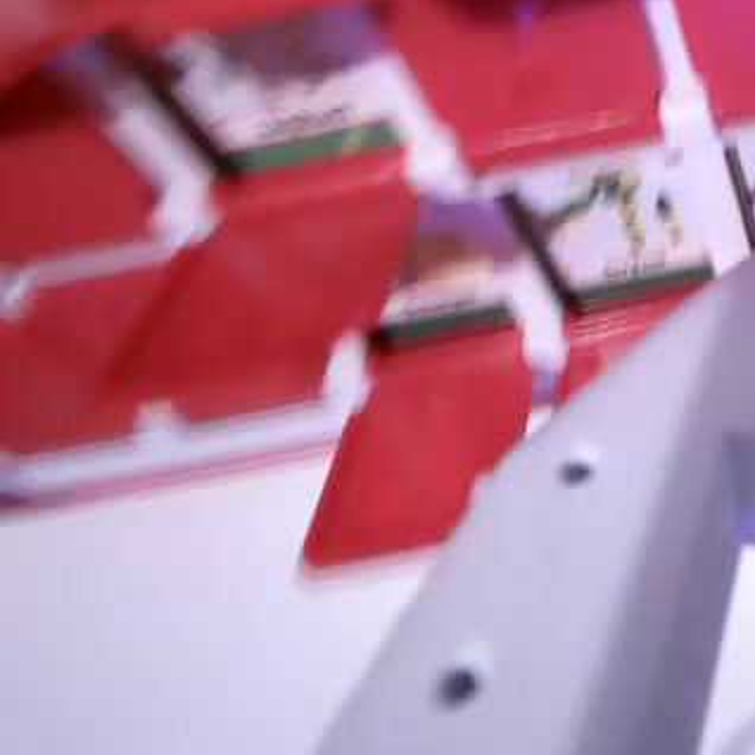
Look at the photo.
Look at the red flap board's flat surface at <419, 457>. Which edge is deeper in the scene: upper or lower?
upper
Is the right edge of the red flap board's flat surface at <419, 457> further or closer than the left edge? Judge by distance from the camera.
closer
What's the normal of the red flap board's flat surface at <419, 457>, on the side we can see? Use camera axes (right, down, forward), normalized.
(-0.38, -0.65, -0.66)
